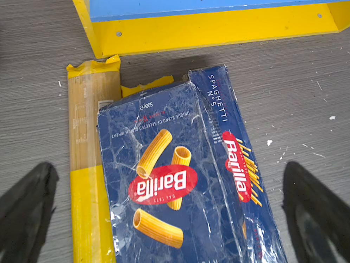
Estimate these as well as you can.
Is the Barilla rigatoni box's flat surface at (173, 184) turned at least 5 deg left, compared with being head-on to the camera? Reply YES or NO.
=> YES
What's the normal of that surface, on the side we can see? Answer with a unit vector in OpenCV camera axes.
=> x=-0.27, y=0.02, z=-0.96
